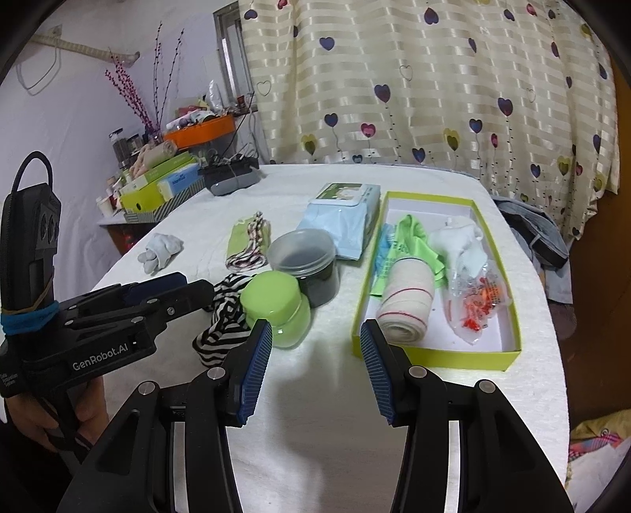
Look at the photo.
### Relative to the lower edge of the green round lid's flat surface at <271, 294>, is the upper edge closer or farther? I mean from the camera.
Farther.

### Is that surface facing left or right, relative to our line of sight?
Left.

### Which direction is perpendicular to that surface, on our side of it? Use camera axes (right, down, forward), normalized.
x=-0.14, y=-0.74, z=-0.65

